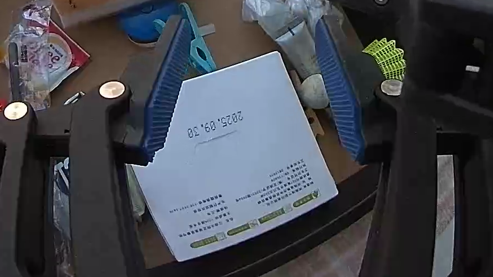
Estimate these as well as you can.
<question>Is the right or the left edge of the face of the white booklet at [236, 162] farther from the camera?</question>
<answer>the right edge</answer>
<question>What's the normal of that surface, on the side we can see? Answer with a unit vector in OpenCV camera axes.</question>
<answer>(0.25, 0.06, -0.97)</answer>
